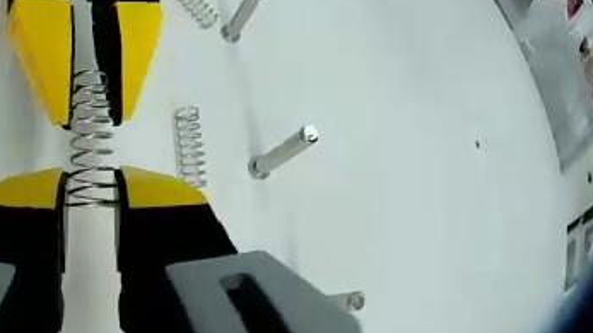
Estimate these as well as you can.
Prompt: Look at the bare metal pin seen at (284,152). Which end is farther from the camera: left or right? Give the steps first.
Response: Ends: left (251,173); right (316,129)
Axis, right to left (right, down, forward): (-0.59, 0.32, 0.74)
Result: the left end

